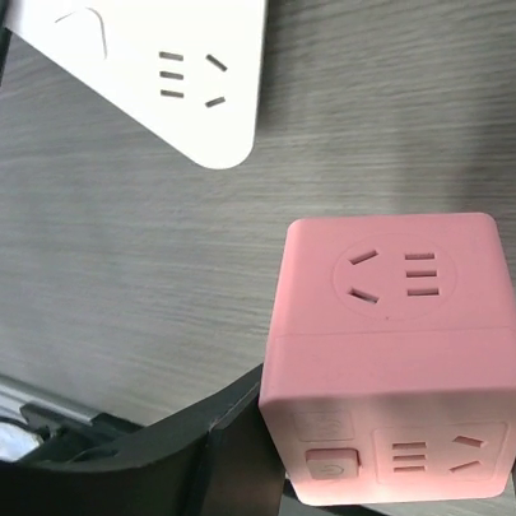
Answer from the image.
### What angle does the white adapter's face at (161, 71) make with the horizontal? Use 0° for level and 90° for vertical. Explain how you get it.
Normal (right, down, forward): (0.06, 0.60, -0.80)
Up: (-0.67, 0.39, -0.63)
Result: 46 degrees.

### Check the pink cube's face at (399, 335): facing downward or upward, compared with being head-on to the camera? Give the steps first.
Normal (right, down, forward): (-0.22, -0.69, -0.68)
Result: Up.

